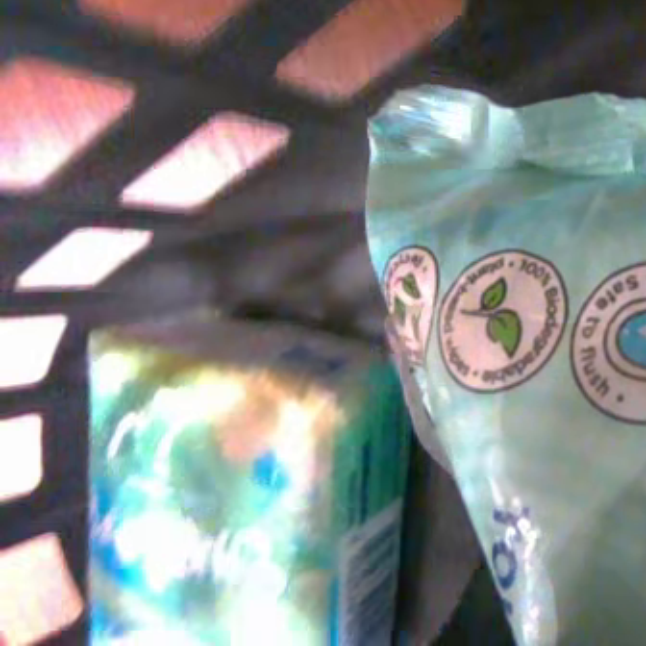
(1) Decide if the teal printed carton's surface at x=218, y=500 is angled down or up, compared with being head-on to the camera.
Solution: down
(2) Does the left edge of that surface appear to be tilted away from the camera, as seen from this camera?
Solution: yep
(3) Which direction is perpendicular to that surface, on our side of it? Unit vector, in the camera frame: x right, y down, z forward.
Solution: x=-0.64, y=0.09, z=-0.76
